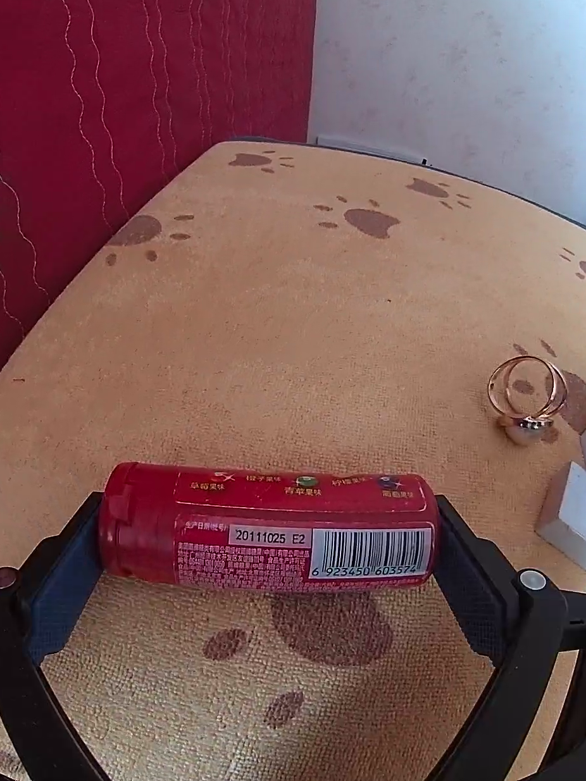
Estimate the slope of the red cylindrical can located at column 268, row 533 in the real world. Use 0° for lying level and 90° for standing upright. 1 degree
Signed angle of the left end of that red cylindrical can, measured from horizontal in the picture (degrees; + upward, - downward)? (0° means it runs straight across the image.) 3
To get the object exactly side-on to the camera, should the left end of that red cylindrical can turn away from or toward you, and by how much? turn it away from me by 3 degrees
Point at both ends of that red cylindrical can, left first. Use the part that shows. column 98, row 514 and column 439, row 533
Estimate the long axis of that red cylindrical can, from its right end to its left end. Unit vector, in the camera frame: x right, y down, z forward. x=-0.99, y=-0.07, z=-0.08
